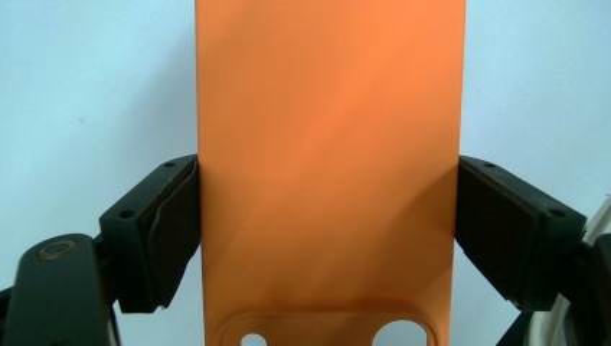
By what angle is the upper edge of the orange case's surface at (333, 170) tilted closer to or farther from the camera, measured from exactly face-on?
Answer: 5° closer.
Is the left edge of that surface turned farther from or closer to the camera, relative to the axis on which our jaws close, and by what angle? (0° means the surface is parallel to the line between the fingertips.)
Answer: 2° closer.
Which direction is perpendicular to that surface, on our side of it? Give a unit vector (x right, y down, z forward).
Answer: [0.03, 0.09, -1.00]
